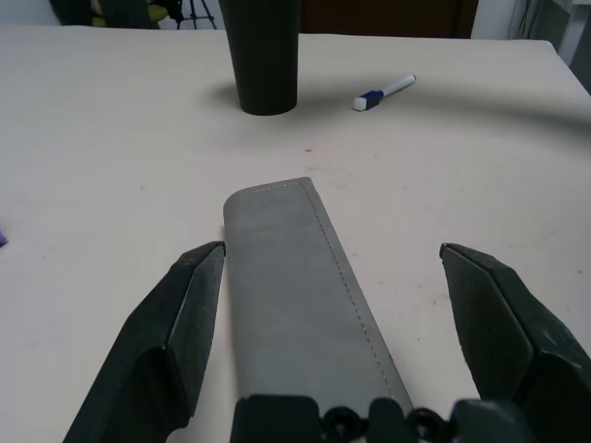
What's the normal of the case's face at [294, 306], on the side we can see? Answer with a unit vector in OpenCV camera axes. [-0.09, -0.76, -0.64]
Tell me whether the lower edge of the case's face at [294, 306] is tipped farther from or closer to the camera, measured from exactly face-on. closer
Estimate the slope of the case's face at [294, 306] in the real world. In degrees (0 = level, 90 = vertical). 3°
